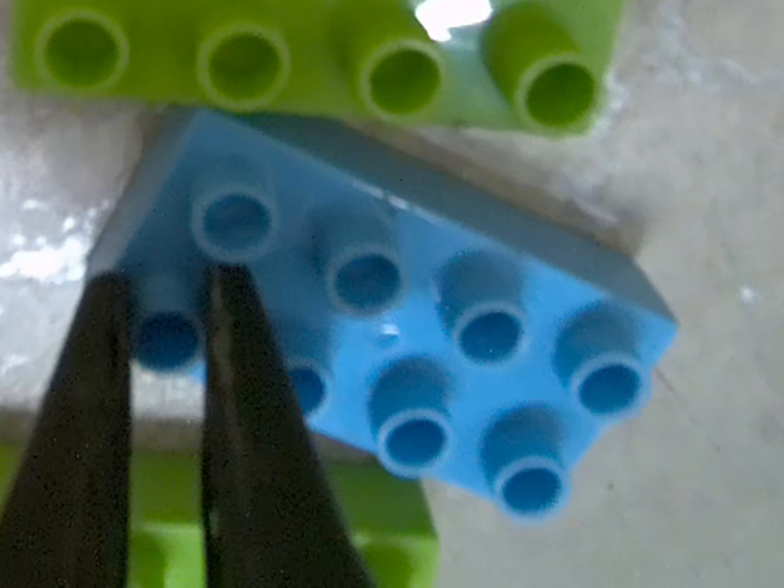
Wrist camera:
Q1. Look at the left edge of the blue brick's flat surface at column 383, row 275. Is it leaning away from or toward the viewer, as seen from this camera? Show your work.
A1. Normal (right, down, forward): (0.21, 0.70, -0.69)
Result: Toward the viewer

